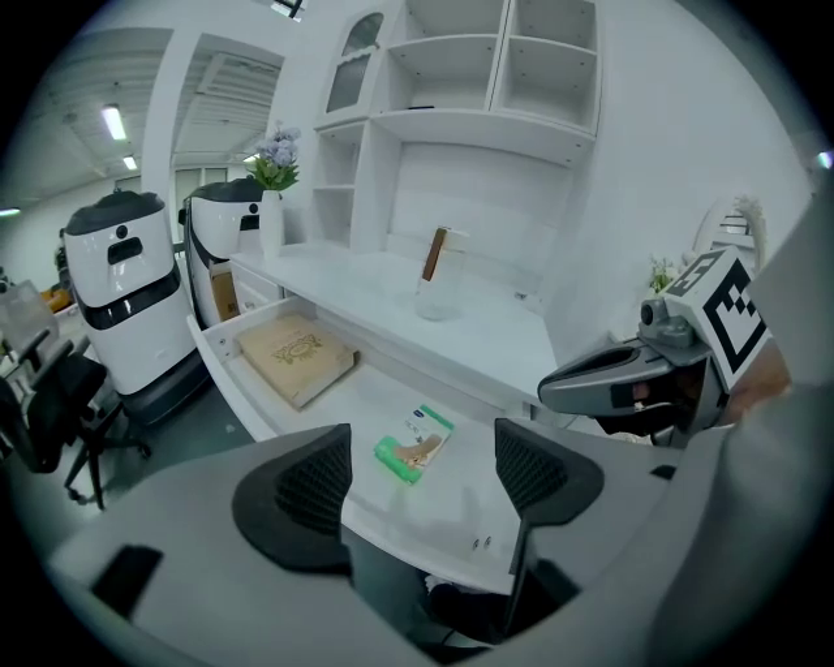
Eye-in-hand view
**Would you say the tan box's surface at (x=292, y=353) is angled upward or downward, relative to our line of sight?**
Up.

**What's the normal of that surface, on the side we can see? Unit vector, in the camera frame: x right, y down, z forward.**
(0.20, -0.82, -0.54)

